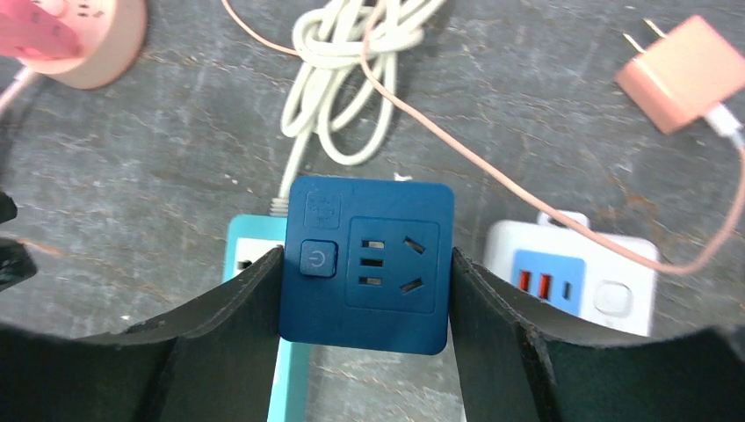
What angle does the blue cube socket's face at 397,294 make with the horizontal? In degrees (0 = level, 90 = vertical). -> 8 deg
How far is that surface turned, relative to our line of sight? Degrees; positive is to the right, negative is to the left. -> -1
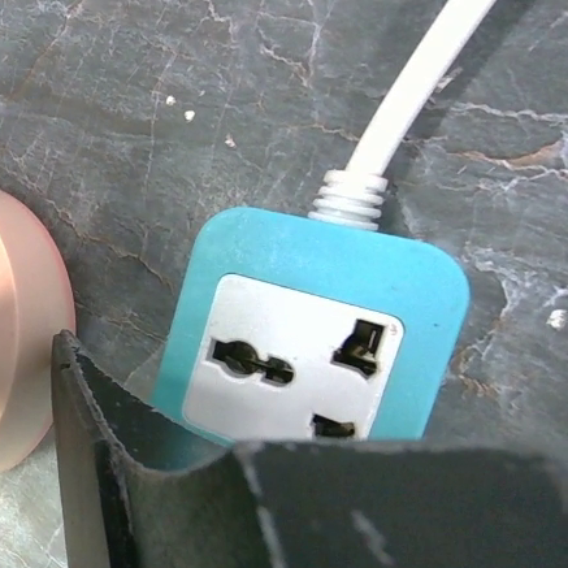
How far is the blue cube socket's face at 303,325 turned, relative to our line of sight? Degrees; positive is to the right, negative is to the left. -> -7
